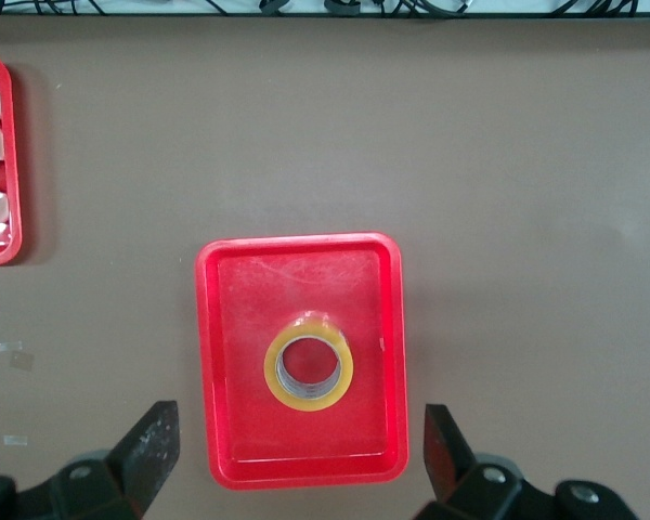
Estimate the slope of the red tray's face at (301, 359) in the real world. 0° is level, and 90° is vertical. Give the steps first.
Normal (right, down, forward): (-0.01, 0.04, -1.00)
Up: (0.00, 0.04, -1.00)
Result: 0°

